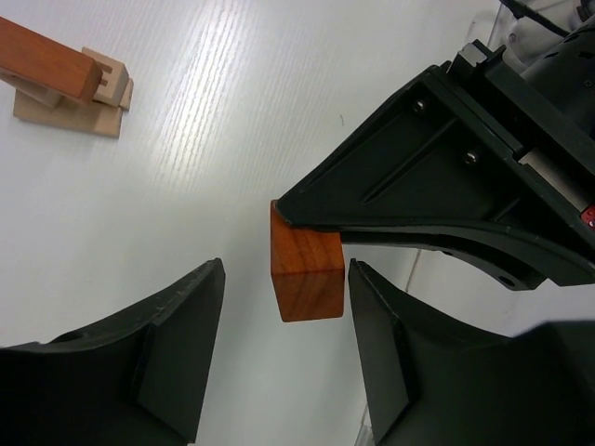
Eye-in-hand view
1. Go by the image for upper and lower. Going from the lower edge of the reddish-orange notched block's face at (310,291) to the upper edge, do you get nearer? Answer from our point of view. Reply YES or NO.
YES
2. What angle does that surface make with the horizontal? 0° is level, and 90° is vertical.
44°
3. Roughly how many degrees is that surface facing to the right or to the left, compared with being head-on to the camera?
right by 2°
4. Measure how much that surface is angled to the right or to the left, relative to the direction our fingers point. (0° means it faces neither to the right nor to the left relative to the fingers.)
0°
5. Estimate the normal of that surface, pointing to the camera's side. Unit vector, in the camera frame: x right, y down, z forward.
[0.00, 0.71, -0.70]
